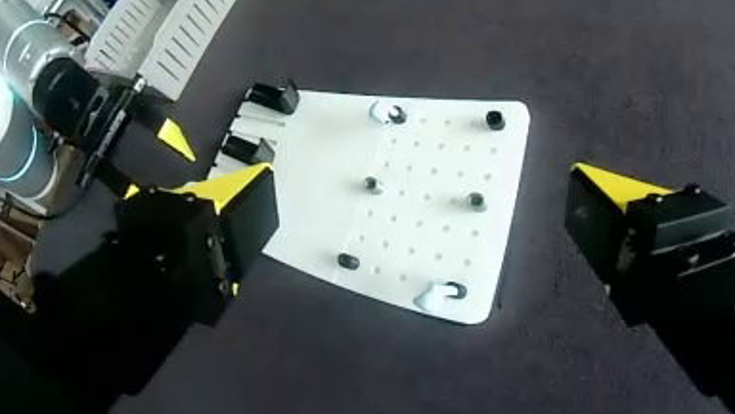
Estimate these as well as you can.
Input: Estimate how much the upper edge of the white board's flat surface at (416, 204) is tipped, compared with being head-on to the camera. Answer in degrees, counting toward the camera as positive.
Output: -18
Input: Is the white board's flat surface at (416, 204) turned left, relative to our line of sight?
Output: Yes
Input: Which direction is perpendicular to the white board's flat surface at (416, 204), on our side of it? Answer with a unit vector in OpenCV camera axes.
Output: [-0.48, -0.29, -0.83]
